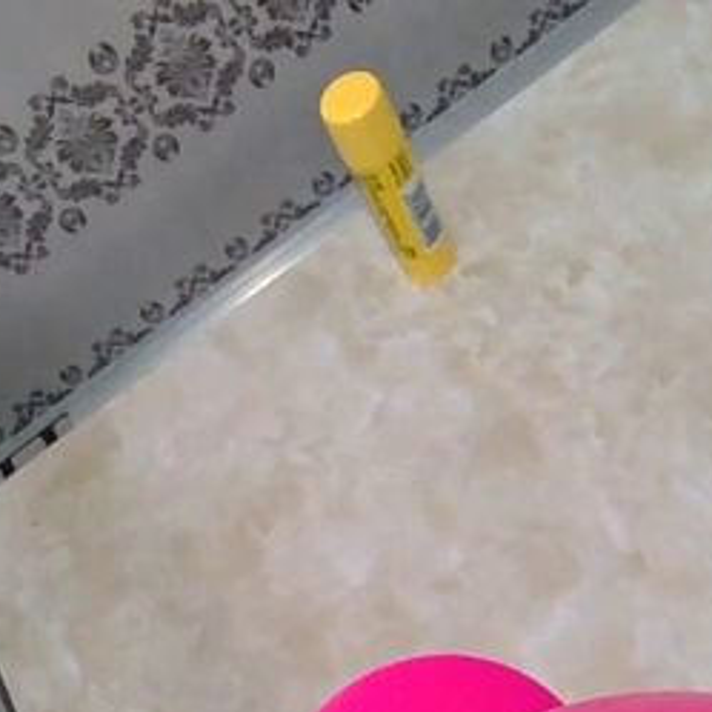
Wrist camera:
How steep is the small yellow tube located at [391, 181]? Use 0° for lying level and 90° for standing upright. 88°
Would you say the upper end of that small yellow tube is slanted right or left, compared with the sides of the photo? Left
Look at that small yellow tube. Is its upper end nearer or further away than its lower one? Nearer
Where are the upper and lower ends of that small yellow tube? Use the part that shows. [339, 79] and [441, 277]
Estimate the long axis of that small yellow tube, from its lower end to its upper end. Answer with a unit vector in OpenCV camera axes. [-0.39, -0.54, -0.74]
